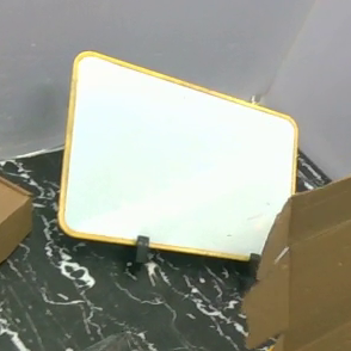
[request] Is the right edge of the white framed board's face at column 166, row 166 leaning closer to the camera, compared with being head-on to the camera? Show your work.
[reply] Normal (right, down, forward): (0.35, -0.24, -0.90)
Result: no
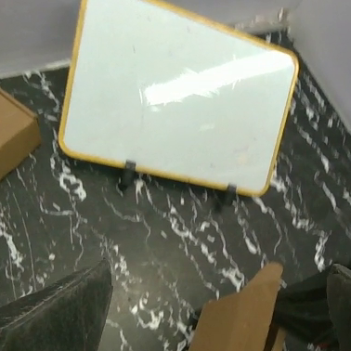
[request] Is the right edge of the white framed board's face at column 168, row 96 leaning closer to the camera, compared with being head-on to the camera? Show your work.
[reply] Normal (right, down, forward): (0.21, 0.11, -0.97)
Result: no
